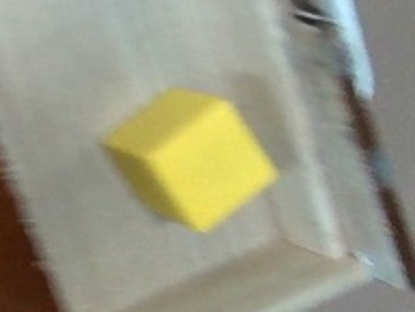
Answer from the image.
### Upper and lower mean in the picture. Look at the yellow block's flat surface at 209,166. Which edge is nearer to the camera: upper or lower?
upper

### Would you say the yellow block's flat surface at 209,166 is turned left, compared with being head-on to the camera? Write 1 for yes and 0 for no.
0

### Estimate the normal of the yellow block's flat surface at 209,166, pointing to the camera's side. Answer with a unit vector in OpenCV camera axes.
x=0.55, y=0.19, z=-0.82

